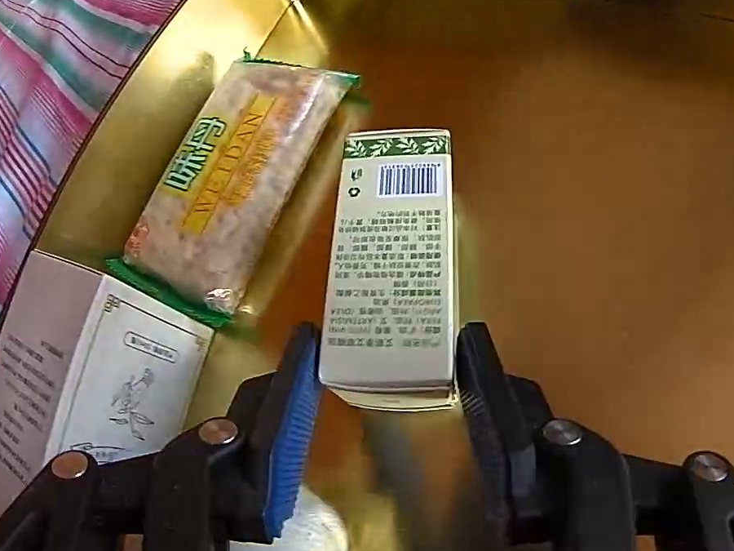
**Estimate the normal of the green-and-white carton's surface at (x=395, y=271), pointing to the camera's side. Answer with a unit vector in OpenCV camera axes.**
[-0.20, -0.38, -0.90]

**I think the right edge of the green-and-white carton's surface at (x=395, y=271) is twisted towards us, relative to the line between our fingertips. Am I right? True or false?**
True.

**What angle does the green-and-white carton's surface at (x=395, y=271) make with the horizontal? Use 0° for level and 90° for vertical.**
8 degrees.

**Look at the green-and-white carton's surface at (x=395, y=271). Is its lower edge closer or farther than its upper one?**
Closer.

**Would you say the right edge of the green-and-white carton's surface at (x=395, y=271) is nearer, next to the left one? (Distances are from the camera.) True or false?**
True.

